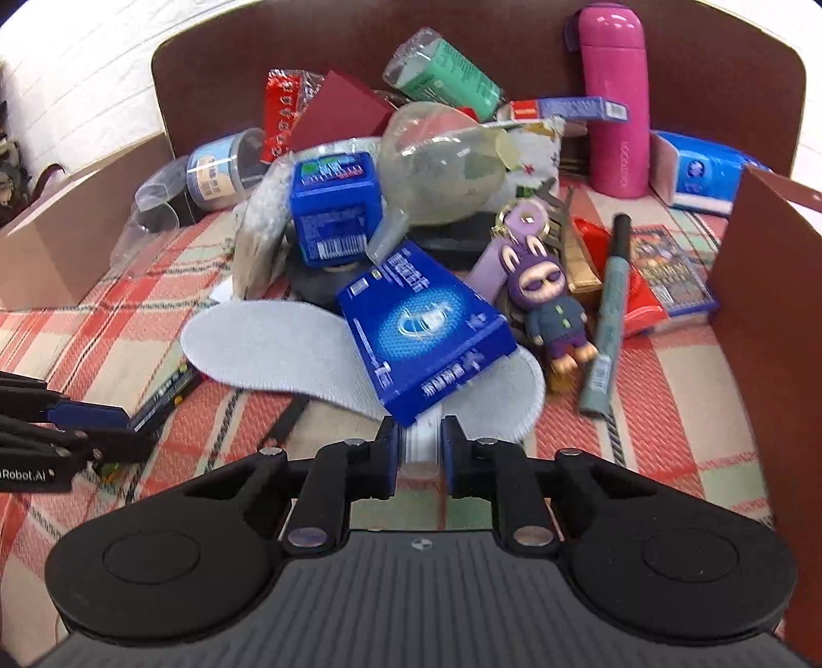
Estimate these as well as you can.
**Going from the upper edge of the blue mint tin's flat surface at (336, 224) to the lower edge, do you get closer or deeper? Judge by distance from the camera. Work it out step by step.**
Normal (right, down, forward): (0.17, 0.72, -0.67)
Result: deeper

